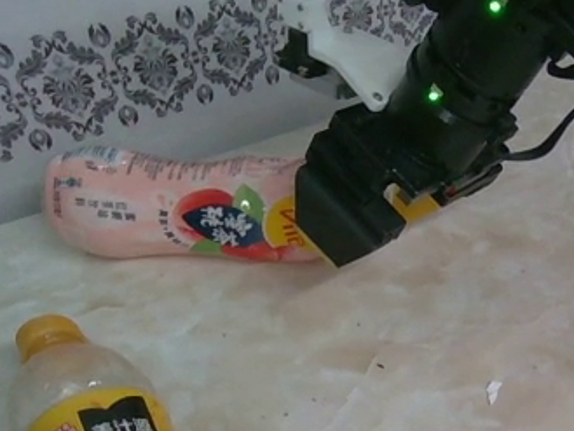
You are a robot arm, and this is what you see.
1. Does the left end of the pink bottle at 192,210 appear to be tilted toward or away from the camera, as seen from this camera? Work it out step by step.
Ends: left 43,203; right 320,216
Axis, right to left (right, down, forward): x=-0.95, y=-0.01, z=0.31
Result: Away from the camera.
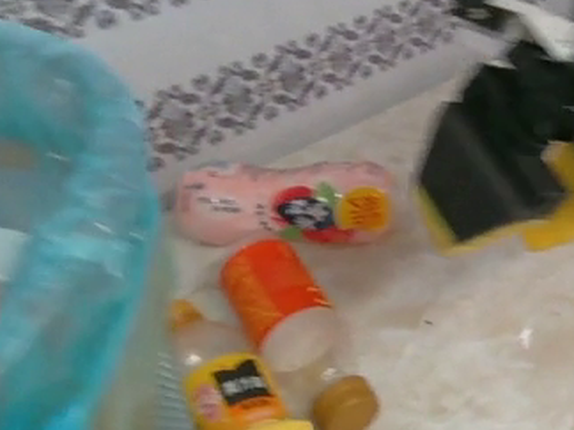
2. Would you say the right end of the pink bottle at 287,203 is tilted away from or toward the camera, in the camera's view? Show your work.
Ends: right 392,201; left 174,205
Axis, left to right (right, down, forward): x=0.95, y=-0.01, z=-0.32
Result: Toward the camera.
